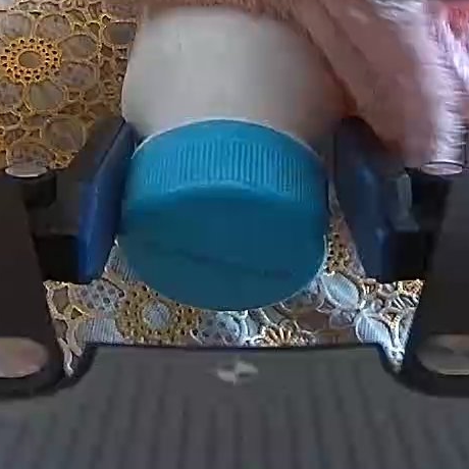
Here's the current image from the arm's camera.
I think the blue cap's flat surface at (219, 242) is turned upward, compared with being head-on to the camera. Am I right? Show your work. Normal (right, down, forward): (-0.04, 0.77, -0.63)
Result: no
